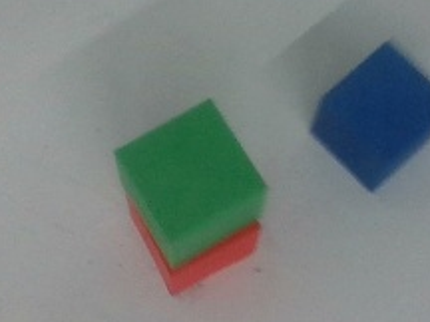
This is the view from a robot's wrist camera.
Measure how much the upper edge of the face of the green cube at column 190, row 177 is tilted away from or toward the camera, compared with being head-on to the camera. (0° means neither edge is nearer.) 18° away
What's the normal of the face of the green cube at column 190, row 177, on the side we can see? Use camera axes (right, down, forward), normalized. x=-0.01, y=-0.32, z=-0.95
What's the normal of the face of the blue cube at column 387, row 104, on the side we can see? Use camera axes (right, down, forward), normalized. x=-0.03, y=-0.30, z=-0.95
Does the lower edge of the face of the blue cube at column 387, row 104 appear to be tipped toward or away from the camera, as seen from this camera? toward
